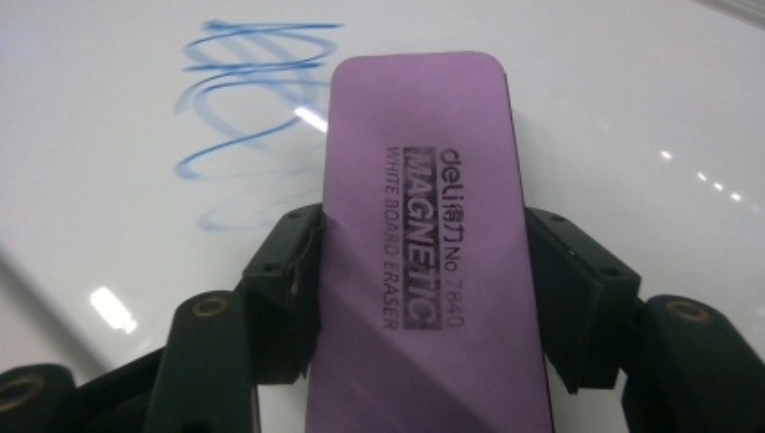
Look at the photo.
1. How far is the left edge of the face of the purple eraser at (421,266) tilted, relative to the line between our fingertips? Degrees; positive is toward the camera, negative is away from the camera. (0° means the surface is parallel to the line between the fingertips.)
-5
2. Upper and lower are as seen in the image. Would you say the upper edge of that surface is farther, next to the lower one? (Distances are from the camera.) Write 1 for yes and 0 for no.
1
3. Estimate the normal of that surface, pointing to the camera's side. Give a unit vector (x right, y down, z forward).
(-0.09, -0.33, -0.94)
